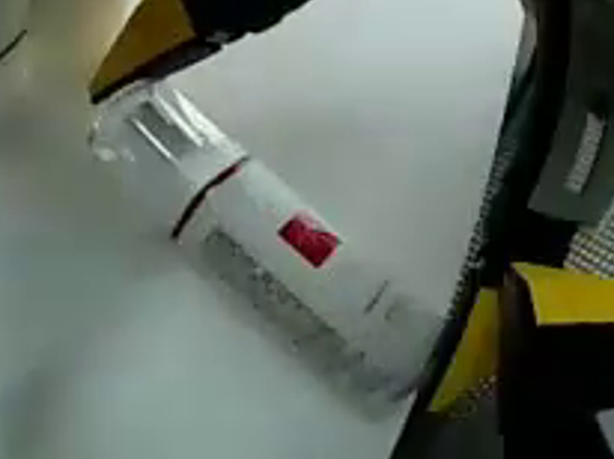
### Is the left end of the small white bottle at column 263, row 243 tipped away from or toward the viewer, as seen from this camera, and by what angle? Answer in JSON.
{"direction": "away", "degrees": 5}

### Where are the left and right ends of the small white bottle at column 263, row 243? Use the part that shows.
column 113, row 98 and column 420, row 377

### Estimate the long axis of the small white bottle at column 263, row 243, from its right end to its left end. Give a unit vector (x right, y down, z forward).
[-0.74, -0.67, 0.04]

